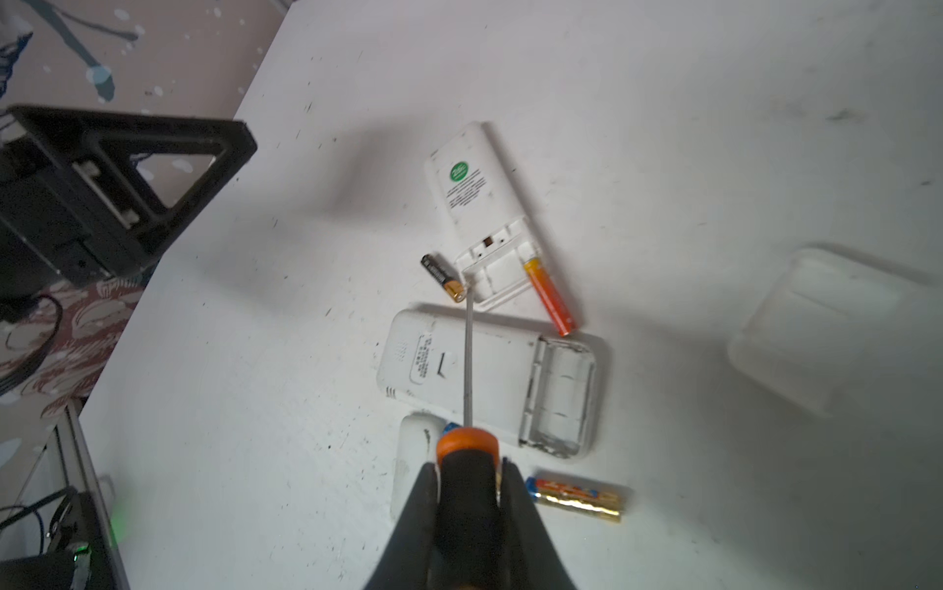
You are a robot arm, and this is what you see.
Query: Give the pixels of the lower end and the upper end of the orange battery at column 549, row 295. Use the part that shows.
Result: column 570, row 333 and column 529, row 259
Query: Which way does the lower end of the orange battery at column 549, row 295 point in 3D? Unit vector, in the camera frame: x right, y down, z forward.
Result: (0.44, 0.86, -0.26)
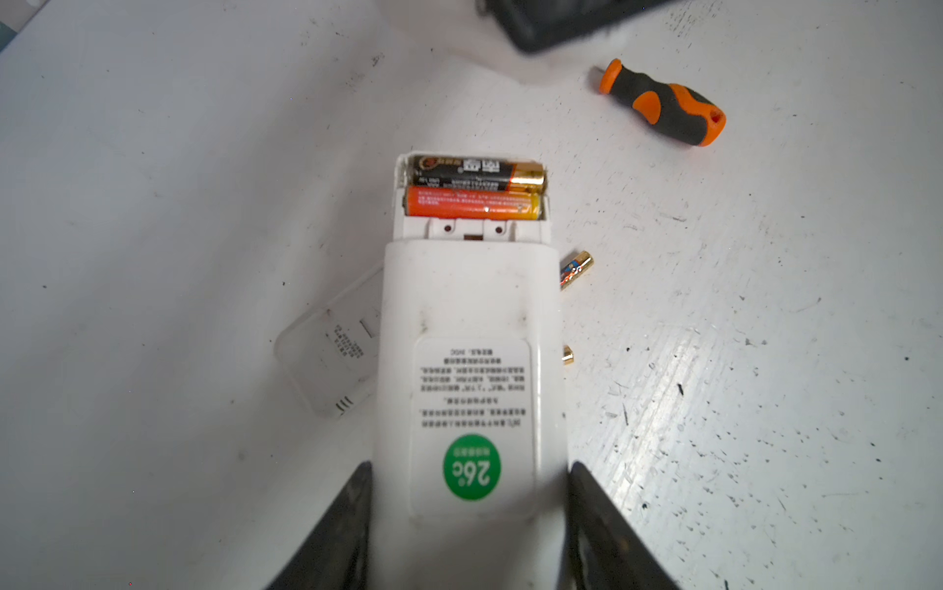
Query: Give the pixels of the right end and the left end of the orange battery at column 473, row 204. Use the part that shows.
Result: column 540, row 209 and column 405, row 200
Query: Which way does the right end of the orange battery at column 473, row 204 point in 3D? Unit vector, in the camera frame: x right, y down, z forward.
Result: (0.99, 0.03, 0.12)
